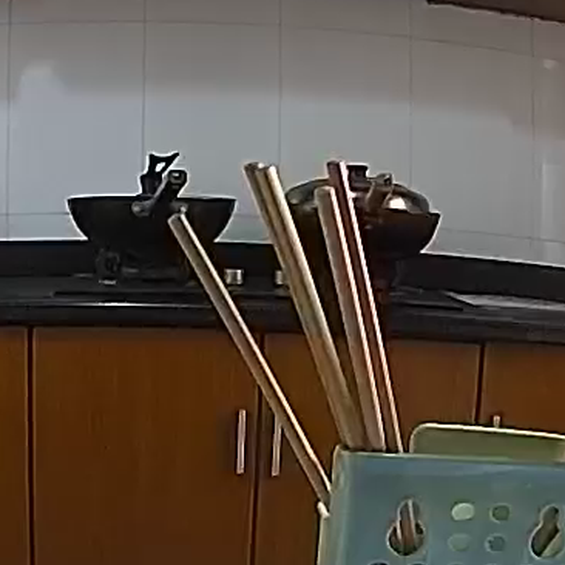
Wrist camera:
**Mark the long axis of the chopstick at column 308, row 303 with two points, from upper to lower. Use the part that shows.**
column 256, row 159 and column 356, row 448

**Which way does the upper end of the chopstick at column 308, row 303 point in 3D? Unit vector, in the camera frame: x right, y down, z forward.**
(-0.32, -0.92, -0.24)

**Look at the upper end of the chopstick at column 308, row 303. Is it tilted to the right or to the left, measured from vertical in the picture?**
left

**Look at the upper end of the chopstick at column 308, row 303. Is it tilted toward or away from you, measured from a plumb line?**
toward

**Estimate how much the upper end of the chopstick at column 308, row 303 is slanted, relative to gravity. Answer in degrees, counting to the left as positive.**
21

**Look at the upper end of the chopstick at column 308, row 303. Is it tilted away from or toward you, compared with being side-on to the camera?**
toward

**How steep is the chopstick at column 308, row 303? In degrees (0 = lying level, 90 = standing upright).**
65 degrees

